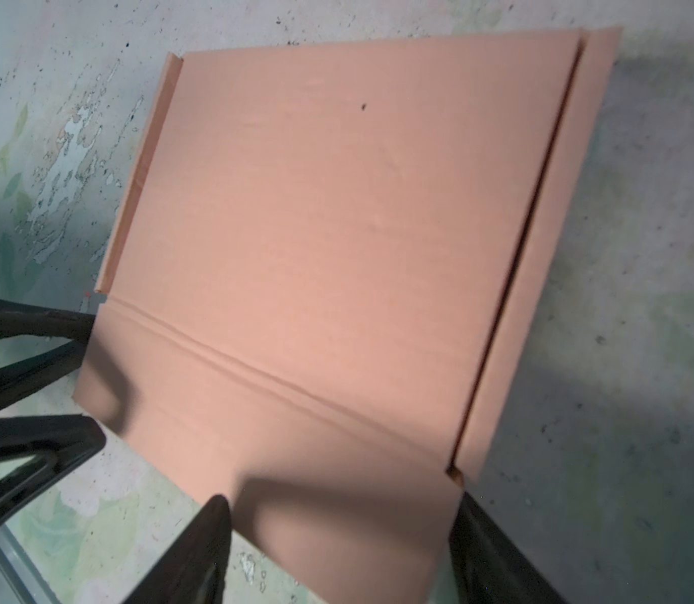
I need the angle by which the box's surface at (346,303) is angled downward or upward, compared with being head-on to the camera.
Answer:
10 degrees upward
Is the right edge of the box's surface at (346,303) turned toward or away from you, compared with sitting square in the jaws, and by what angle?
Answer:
26 degrees toward me
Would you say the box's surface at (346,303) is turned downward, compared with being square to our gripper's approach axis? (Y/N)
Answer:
N
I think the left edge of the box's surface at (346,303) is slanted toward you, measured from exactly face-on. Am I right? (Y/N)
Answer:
N
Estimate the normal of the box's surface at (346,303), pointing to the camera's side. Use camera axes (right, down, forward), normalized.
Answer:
[-0.39, -0.17, -0.90]
